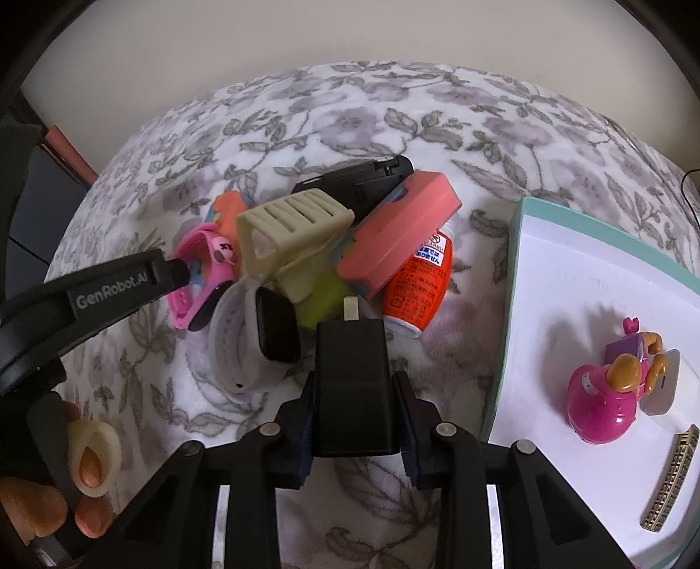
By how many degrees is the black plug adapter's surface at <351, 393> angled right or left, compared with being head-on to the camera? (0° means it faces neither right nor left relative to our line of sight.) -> Left by 2°
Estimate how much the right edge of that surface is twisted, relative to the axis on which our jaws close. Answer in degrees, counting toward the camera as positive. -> 2
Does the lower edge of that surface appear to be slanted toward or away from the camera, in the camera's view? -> Toward
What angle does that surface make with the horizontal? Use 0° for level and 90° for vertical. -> 12°
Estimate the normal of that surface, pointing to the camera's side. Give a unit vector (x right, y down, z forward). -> (-0.04, -0.55, -0.83)
